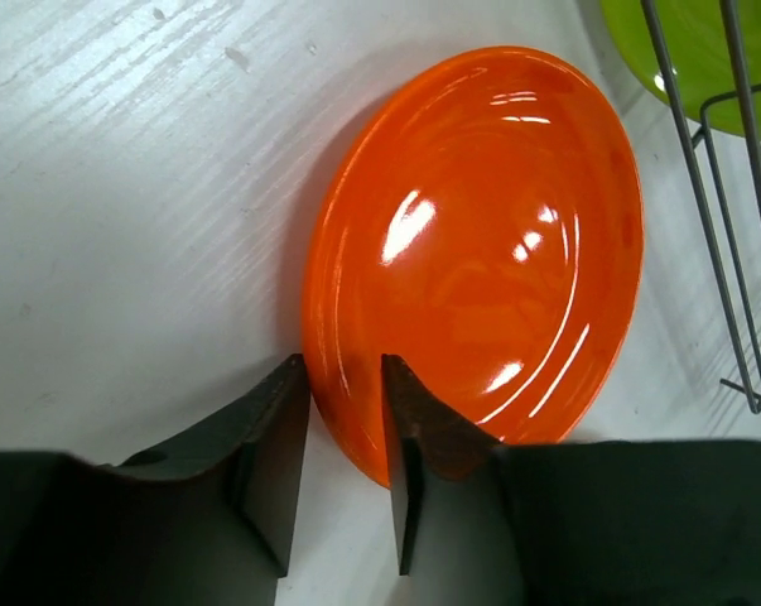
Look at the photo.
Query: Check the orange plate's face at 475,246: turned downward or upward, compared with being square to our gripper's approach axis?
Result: Up
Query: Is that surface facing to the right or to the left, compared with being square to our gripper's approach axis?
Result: Right
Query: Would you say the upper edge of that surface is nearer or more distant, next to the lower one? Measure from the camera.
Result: Nearer
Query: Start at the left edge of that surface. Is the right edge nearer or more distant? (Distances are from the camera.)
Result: More distant
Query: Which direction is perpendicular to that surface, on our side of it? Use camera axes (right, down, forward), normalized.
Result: (0.50, 0.24, -0.83)
